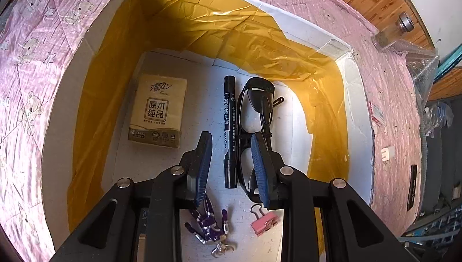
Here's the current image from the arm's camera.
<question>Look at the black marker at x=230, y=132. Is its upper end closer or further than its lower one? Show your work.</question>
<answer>Ends: upper x=230, y=75; lower x=230, y=188
Axis, lower to upper (right, down, forward): (-0.01, -0.99, 0.14)
Result: Further</answer>
